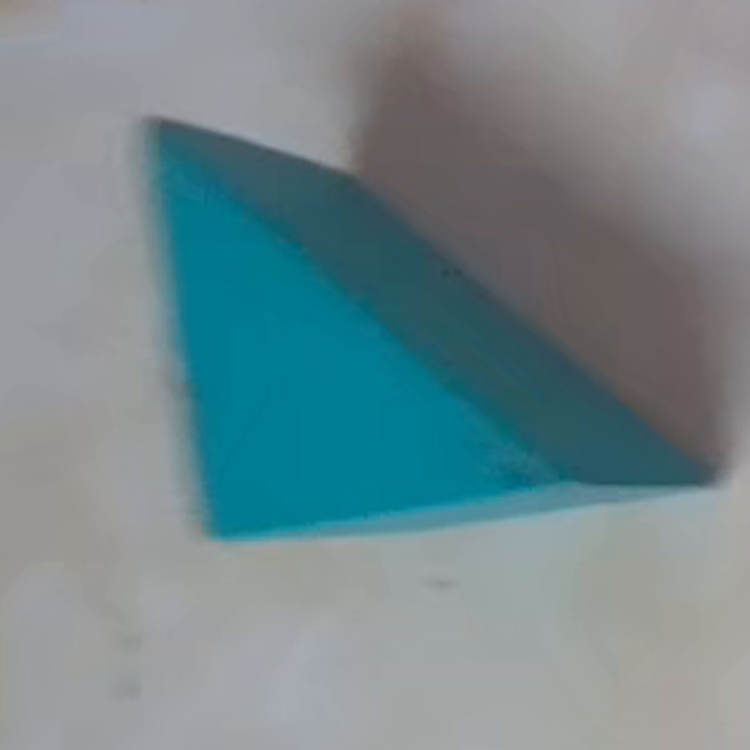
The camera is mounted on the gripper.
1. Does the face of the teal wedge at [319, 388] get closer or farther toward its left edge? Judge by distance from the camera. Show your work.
Normal (right, down, forward): (-0.59, -0.07, -0.80)
Result: Farther
